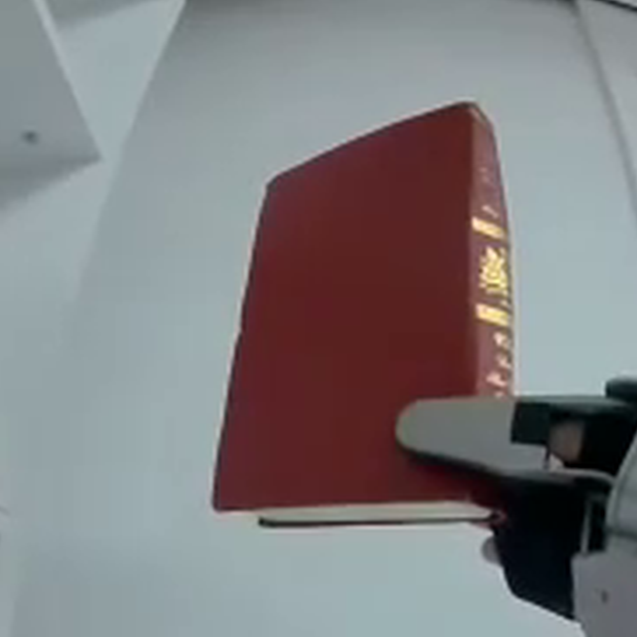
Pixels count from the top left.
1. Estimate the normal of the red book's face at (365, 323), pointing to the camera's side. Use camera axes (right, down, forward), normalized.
(-0.47, -0.50, -0.73)
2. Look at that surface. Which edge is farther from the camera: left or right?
left
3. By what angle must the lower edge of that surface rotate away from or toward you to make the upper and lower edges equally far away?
turn it 33° away from me
